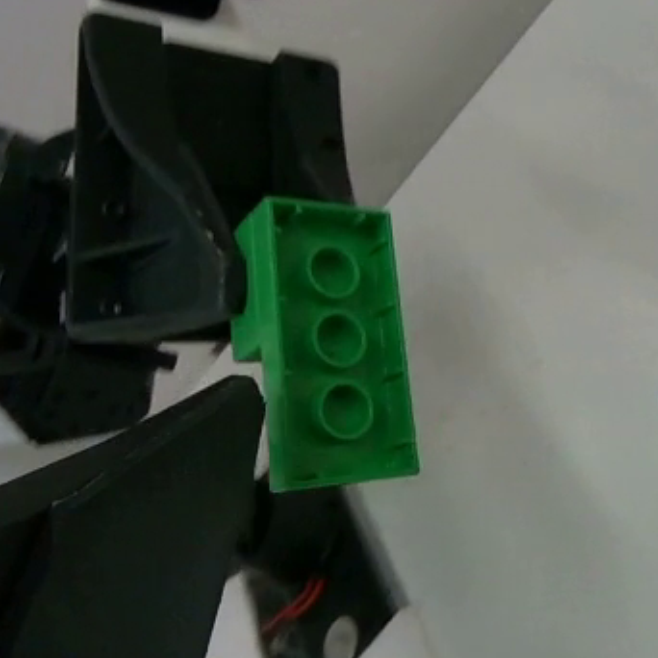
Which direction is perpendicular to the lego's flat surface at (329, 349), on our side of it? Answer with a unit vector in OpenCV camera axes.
[0.38, -0.28, -0.88]
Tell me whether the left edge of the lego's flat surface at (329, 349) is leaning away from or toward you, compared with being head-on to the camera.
Toward me
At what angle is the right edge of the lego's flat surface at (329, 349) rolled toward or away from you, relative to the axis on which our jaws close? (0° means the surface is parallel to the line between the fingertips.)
34 degrees away from me
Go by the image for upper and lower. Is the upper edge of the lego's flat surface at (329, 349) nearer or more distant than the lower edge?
More distant
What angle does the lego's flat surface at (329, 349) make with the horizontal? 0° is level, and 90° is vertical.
74 degrees
